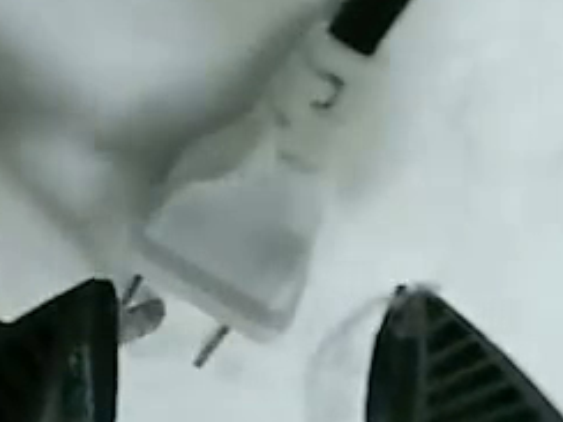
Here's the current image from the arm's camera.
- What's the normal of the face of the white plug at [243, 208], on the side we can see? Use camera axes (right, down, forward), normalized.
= [-0.06, 0.43, -0.90]
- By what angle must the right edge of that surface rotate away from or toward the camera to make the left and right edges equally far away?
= Turn it 6 degrees away from the camera.
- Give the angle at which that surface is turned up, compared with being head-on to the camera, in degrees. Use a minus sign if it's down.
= -26
